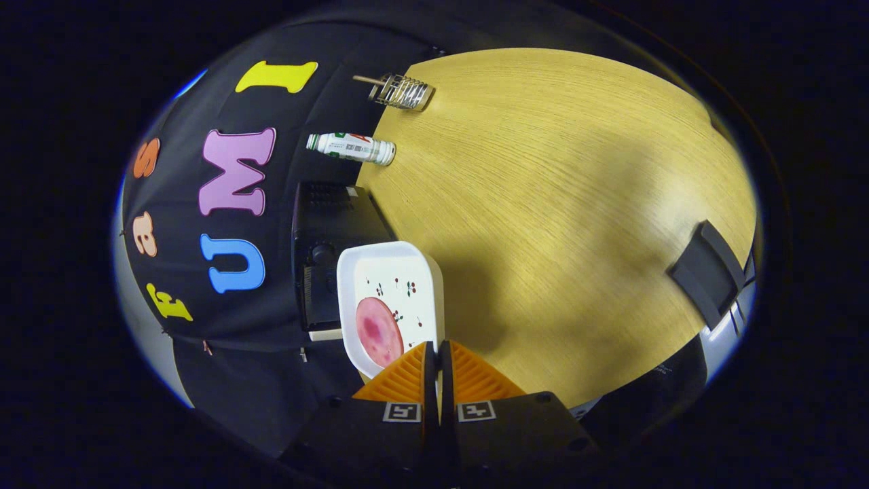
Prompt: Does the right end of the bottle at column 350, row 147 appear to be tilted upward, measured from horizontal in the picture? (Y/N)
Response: N

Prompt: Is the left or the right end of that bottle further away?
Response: right

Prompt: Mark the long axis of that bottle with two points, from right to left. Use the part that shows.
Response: column 394, row 155 and column 307, row 141

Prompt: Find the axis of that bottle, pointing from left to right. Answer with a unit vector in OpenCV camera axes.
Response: [0.82, 0.04, 0.57]

